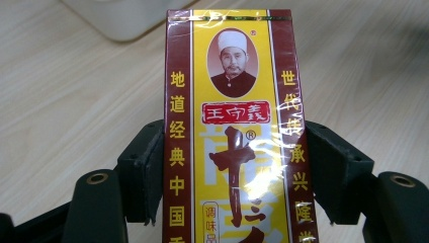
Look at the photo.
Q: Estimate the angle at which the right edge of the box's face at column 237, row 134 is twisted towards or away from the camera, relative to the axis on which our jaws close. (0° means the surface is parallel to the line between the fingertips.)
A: 1 degree away from the camera
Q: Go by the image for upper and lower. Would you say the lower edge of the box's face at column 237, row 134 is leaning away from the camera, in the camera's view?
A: no
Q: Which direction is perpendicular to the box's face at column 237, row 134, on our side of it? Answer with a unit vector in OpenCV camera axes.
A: (0.02, -0.26, -0.97)
